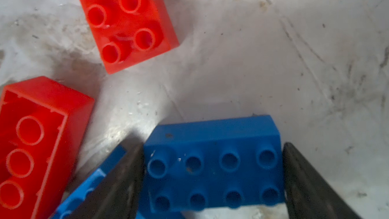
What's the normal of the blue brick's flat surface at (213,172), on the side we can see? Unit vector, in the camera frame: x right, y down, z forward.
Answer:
(-0.13, 0.23, -0.96)
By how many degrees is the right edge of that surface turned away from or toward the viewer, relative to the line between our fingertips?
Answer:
3 deg toward
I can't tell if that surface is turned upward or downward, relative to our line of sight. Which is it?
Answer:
Down
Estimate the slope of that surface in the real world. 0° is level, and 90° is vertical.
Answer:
9 deg
